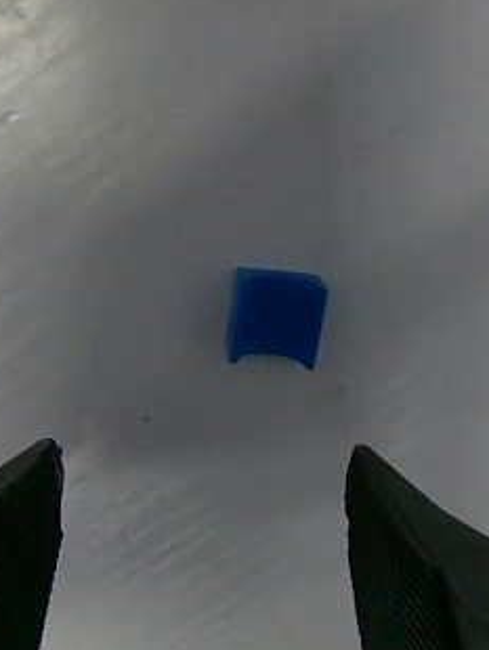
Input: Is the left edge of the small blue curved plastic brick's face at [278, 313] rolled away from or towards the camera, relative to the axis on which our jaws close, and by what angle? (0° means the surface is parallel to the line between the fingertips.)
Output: 7 degrees towards the camera
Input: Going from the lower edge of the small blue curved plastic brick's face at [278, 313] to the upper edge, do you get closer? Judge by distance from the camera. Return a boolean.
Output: true
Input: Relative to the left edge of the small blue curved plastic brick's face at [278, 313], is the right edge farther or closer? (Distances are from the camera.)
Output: farther
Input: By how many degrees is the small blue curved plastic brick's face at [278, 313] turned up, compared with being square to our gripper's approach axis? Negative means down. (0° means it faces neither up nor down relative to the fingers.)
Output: 31
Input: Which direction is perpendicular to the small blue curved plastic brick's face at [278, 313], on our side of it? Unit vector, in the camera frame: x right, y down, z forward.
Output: (0.12, 0.29, -0.95)
